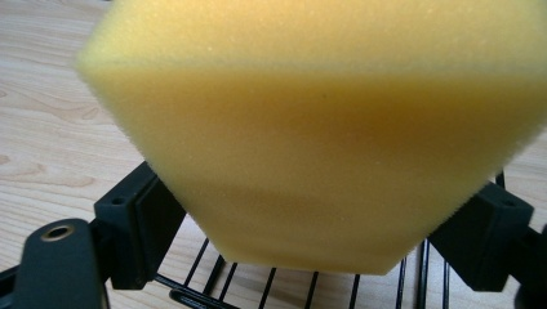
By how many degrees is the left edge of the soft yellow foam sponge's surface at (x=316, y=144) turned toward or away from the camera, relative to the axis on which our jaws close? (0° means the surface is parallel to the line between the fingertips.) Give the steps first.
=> Normal (right, down, forward): x=-0.11, y=0.80, z=-0.59
Line between the fingertips: x=1.00, y=0.01, z=0.01
Result: Away from the camera by 7°
